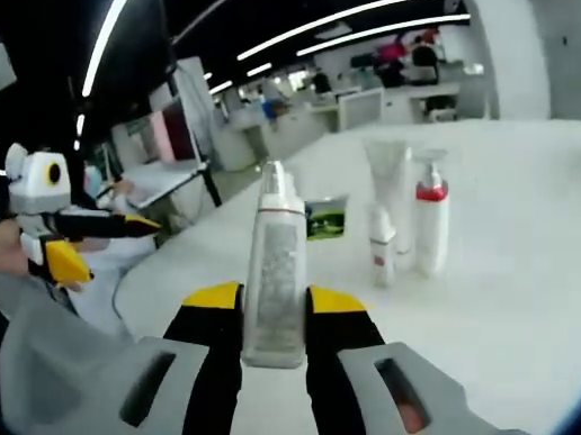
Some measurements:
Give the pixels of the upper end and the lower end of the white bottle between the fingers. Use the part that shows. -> (x=283, y=162) and (x=270, y=366)
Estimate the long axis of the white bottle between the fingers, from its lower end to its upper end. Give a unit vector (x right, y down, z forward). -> (0.02, -0.80, 0.59)
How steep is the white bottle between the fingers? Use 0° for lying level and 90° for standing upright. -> 23°
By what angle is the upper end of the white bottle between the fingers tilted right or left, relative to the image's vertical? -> 4° right
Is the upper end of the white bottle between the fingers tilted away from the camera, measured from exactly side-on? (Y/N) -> Y
